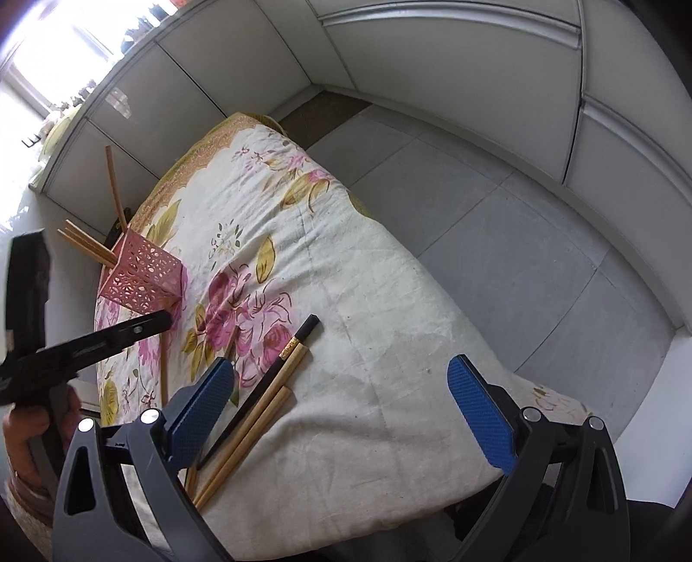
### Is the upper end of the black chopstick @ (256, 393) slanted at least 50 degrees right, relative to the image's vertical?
No.

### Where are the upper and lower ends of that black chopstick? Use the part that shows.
(315, 315) and (198, 470)

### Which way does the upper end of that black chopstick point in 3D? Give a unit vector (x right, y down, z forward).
x=0.60, y=-0.79, z=0.06

